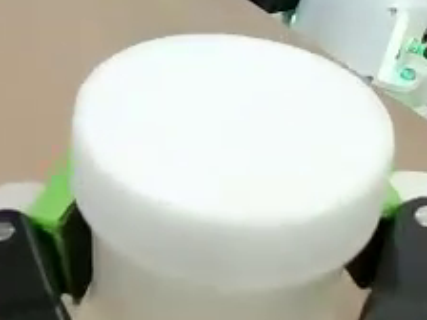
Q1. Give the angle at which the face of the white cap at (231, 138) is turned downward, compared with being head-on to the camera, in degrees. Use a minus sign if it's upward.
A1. -52

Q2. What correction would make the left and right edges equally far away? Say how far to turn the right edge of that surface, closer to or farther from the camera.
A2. Turn it closer to the camera by 4°.

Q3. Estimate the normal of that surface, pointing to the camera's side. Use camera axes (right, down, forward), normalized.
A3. x=0.03, y=-0.77, z=-0.64

